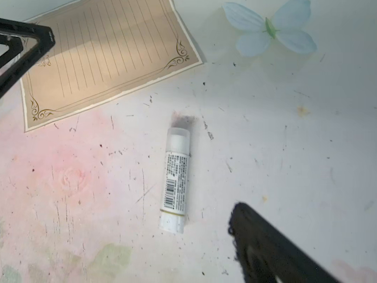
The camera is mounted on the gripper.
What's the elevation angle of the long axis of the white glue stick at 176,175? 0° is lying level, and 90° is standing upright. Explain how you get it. Ends: upper 179,125; lower 173,232
Axis, lower to upper (right, down, forward): x=0.08, y=-0.98, z=0.19
Up: x=0.07, y=-0.18, z=-0.98
Result: 0 degrees
